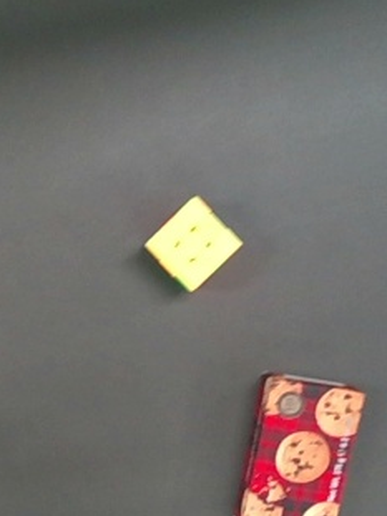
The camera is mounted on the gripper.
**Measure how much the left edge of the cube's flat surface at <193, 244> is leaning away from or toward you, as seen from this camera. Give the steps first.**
Normal (right, down, forward): [0.12, -0.02, -0.99]
Result: Toward me by 7 deg

